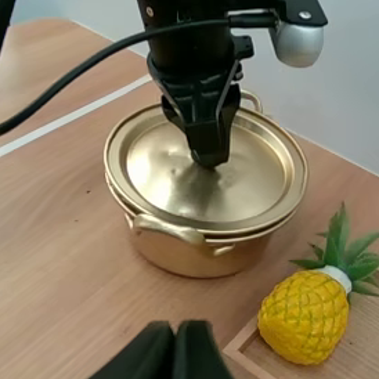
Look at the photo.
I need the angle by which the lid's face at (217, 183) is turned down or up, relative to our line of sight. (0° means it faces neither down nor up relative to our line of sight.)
49° up.
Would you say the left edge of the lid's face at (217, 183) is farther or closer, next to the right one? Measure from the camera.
Closer.
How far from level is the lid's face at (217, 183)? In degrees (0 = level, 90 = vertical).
2°.
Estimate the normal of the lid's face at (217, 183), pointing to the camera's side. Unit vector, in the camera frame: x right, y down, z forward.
(0.09, -0.74, -0.67)
